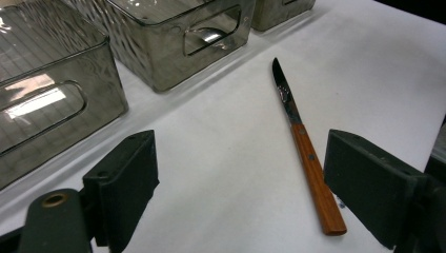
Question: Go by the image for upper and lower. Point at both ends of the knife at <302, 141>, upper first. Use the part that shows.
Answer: <272, 59> and <335, 235>

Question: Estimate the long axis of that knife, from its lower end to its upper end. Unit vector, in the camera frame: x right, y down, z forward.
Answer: x=-0.07, y=-0.77, z=0.63

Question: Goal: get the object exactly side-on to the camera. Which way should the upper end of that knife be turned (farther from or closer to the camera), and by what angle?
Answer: turn it closer to the camera by 37°

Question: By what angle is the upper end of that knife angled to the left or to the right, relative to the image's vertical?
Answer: to the left by 20°

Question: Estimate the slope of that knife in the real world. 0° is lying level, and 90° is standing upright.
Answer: 3°

